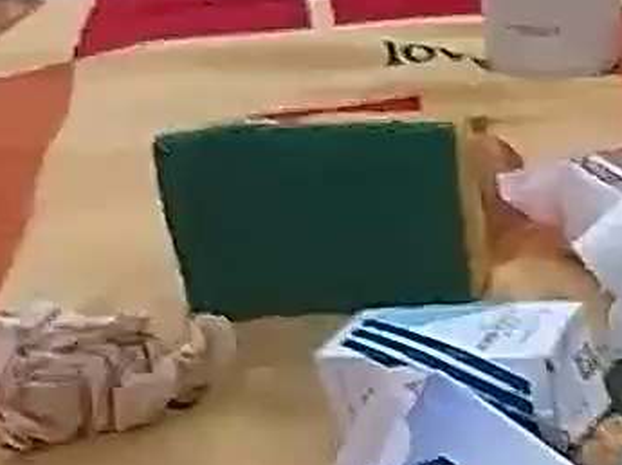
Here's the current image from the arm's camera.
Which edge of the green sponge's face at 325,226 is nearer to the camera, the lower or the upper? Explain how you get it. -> Normal (right, down, forward): x=-0.22, y=0.45, z=-0.87
Result: the upper edge
